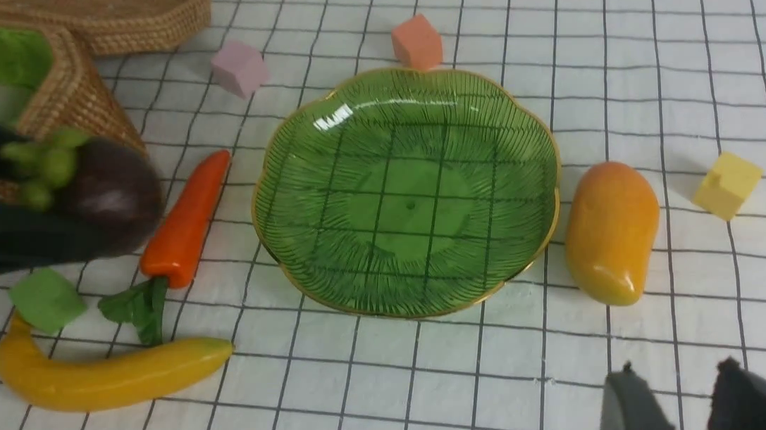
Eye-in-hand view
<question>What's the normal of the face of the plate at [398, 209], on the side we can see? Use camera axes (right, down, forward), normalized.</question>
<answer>(-0.13, -0.54, -0.83)</answer>
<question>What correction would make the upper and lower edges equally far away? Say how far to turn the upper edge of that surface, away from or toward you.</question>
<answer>Turn it toward me by 33°</answer>
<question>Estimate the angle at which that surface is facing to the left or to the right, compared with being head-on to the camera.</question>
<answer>Left by 8°</answer>
